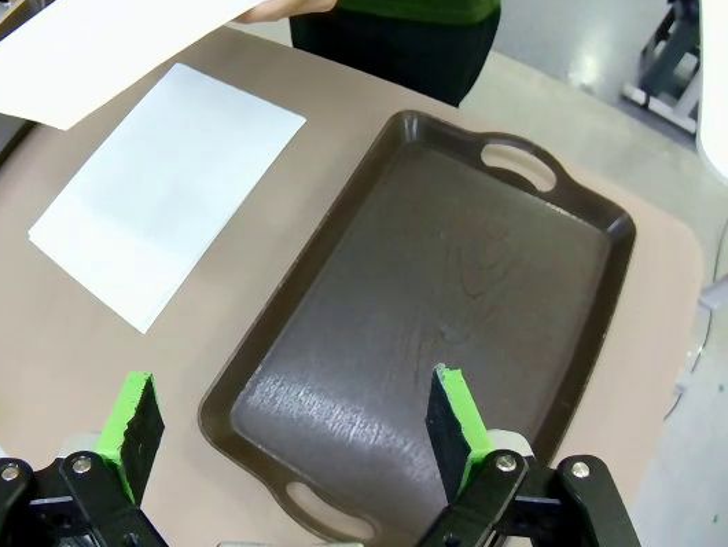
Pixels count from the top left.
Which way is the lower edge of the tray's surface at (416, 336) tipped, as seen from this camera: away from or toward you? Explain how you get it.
Normal (right, down, forward): [-0.01, -0.36, -0.93]
Result: Toward
